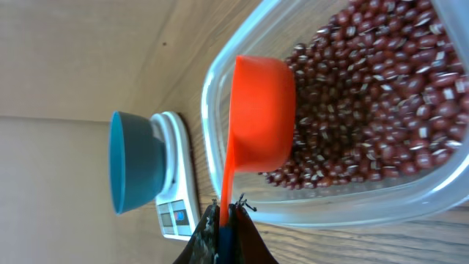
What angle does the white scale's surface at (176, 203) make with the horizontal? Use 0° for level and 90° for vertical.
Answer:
6°
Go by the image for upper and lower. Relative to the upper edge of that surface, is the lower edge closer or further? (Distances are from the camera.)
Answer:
further
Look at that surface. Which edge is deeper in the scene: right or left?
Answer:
left
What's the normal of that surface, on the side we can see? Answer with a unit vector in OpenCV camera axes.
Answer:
[-0.80, 0.09, -0.60]
